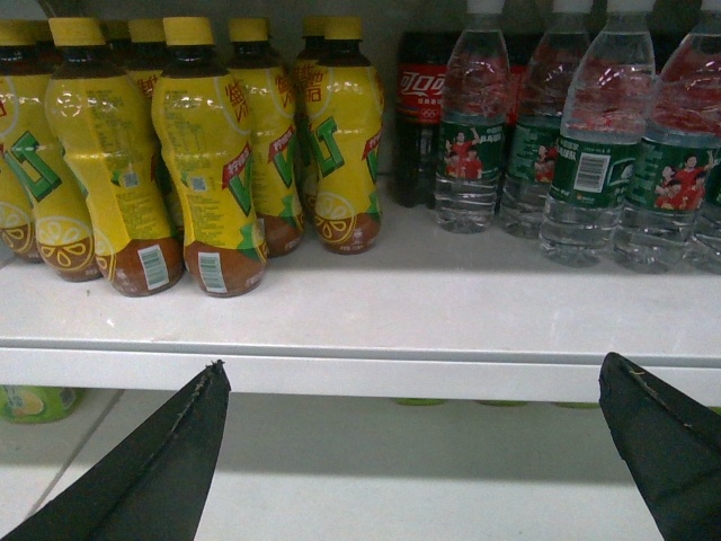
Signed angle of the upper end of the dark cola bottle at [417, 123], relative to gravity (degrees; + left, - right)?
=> -2
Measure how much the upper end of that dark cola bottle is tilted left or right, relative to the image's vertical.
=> right by 5°
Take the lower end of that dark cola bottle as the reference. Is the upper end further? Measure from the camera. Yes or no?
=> no
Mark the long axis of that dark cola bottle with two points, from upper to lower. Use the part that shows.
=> [426, 29] and [410, 206]
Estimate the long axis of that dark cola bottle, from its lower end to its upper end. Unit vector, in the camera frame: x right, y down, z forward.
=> (0.03, -0.83, -0.55)
